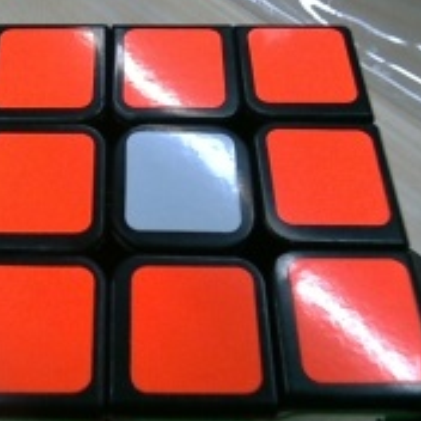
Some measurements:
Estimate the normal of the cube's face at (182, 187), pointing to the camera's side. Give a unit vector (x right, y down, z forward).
[0.16, -0.43, -0.89]
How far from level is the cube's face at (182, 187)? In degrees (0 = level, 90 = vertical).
1°
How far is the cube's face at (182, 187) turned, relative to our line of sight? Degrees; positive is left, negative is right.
-8
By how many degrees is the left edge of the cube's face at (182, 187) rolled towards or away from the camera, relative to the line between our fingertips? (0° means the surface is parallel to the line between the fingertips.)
0°
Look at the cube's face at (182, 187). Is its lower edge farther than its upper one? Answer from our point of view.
nope
